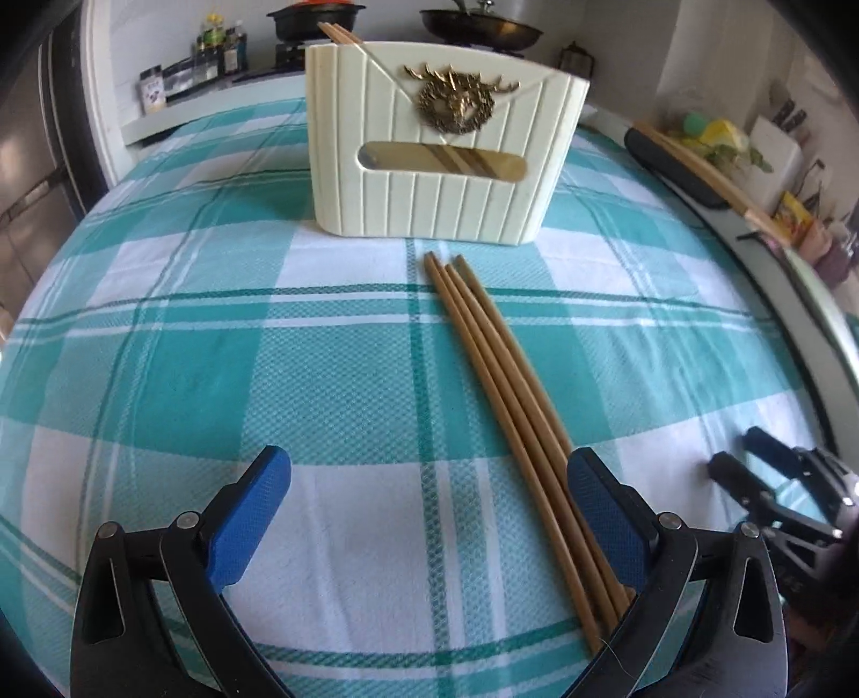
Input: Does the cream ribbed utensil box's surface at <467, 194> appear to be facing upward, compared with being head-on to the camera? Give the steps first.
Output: Normal (right, down, forward): (0.06, 0.82, -0.57)
Result: no
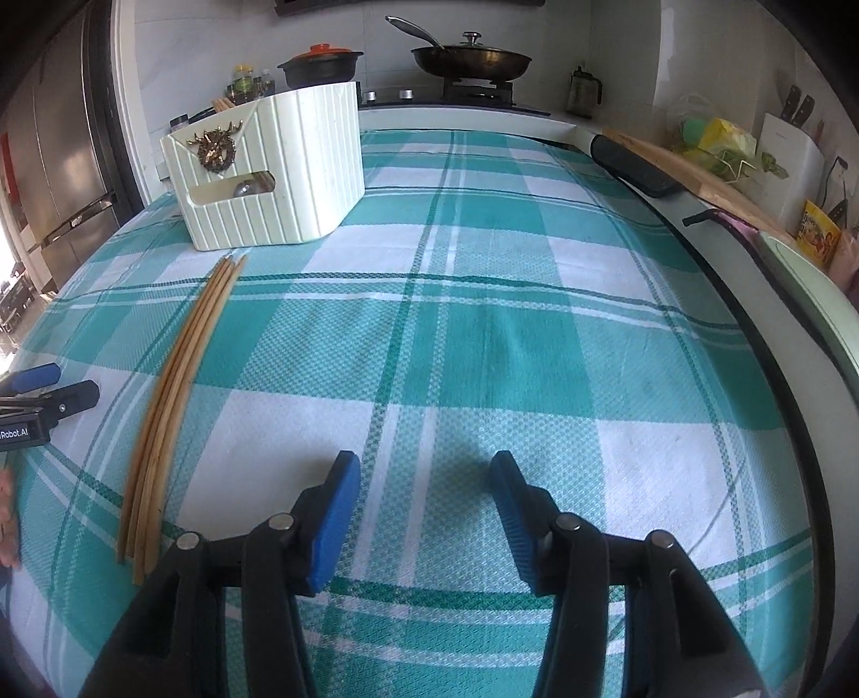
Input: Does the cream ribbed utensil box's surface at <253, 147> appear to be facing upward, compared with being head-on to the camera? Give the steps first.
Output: Normal (right, down, forward): (-0.12, 0.74, -0.66)
Result: no
